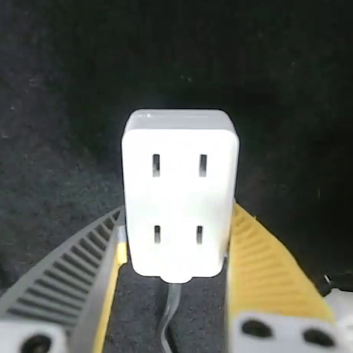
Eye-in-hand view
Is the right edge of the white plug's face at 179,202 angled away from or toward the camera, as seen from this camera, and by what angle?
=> 1° away
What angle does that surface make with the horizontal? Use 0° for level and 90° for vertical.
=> 3°
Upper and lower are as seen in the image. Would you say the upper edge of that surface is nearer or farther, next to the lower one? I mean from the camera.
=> Nearer
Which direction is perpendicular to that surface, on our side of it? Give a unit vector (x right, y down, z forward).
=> [0.01, 0.47, -0.88]
